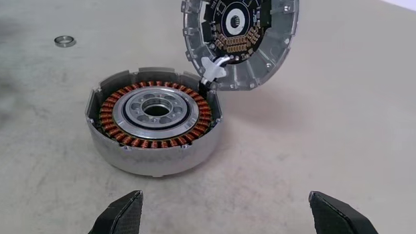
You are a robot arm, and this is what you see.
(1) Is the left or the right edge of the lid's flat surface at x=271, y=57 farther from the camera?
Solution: Left.
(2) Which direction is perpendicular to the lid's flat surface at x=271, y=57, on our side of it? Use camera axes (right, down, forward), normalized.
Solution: (-0.64, 0.12, -0.76)
